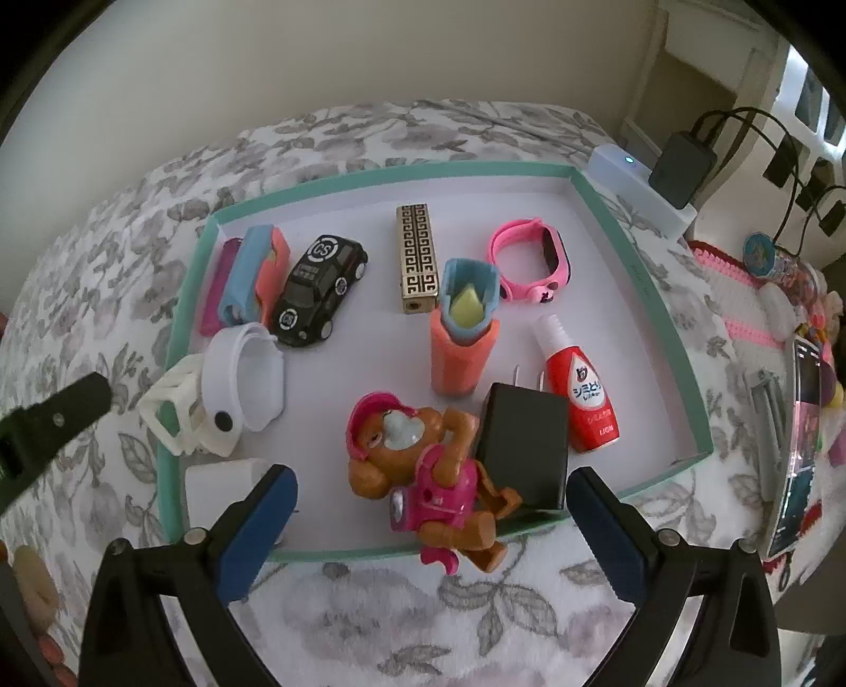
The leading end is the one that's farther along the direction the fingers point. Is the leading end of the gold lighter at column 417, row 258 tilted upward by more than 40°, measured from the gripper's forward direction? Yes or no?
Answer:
Yes.
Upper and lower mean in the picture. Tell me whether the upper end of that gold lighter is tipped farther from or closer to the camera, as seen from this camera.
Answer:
Farther.
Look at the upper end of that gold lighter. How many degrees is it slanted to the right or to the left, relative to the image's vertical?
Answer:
4° left.
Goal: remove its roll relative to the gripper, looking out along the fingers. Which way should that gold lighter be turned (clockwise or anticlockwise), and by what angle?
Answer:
Turn it 5° clockwise.
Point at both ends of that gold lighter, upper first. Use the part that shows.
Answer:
column 414, row 204 and column 421, row 313
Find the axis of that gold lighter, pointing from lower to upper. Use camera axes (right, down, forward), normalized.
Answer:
[-0.06, -0.89, 0.45]
